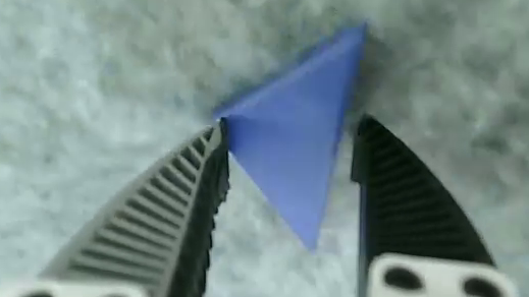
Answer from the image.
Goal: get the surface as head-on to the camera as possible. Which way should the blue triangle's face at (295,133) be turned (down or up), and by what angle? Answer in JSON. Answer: {"turn": "up", "degrees": 30}
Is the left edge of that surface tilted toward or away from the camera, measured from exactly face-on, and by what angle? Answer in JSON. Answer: {"direction": "away", "degrees": 6}
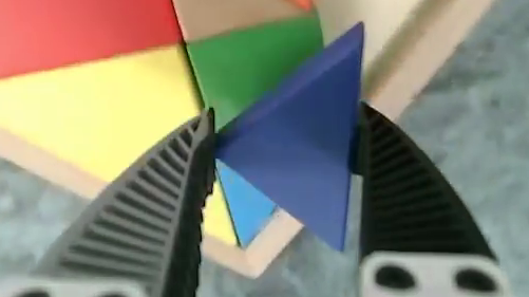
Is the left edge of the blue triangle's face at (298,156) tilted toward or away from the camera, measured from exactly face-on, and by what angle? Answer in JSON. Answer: {"direction": "away", "degrees": 1}
